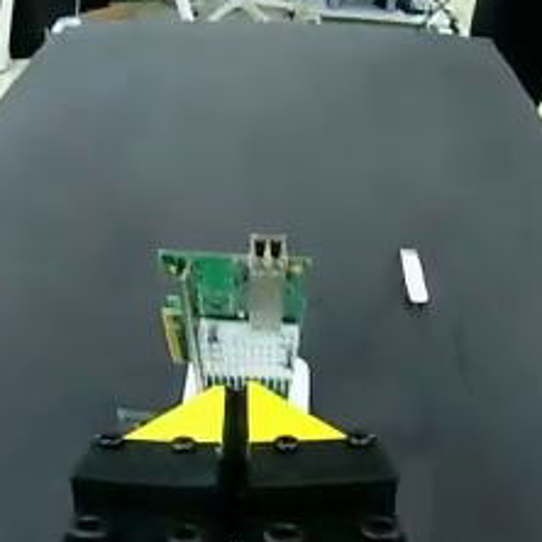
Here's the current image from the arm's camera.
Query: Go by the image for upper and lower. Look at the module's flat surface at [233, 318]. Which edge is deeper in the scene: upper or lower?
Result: the lower edge
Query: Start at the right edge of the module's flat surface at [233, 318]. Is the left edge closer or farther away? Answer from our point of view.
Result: farther away
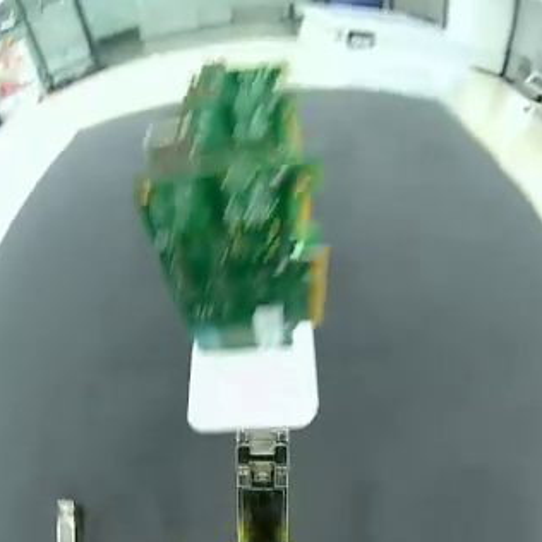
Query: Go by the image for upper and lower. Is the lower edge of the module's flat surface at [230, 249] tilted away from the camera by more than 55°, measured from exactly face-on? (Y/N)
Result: N
